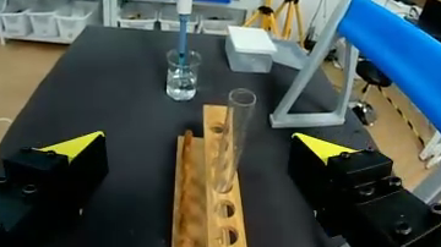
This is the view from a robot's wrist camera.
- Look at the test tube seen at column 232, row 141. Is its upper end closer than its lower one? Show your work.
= Ends: upper column 244, row 89; lower column 219, row 192
Axis, lower to upper (right, down, forward): [0.12, -0.72, -0.68]
Result: yes
